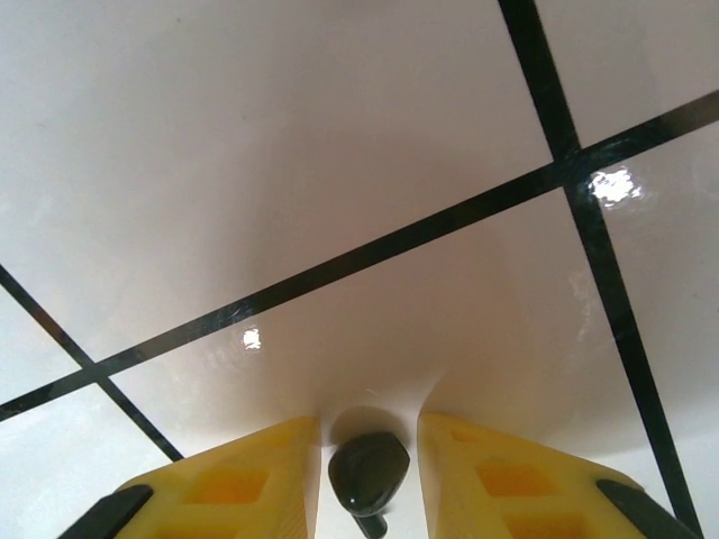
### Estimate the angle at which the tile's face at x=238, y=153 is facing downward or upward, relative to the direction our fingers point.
downward by 2°

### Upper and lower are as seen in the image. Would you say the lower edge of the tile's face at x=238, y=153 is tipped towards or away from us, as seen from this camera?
away from us

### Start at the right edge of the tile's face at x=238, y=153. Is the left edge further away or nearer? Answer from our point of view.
further away

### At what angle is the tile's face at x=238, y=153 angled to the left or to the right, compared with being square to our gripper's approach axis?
to the left by 7°

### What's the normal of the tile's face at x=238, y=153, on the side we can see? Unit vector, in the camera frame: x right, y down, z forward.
(-0.12, 0.47, -0.88)

